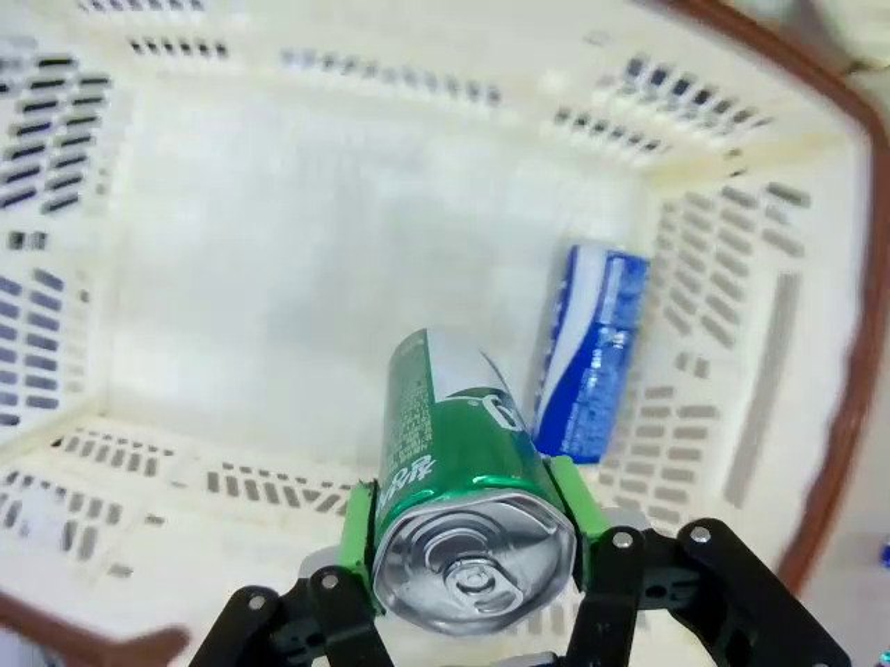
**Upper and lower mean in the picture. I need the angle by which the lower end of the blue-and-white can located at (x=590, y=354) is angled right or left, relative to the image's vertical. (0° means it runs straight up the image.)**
left by 13 degrees

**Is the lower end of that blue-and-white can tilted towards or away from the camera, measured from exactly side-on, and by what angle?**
away from the camera by 3 degrees

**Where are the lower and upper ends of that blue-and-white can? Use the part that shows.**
(x=563, y=461) and (x=612, y=246)

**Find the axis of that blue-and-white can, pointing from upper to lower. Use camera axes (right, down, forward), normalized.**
(-0.20, 0.98, 0.06)

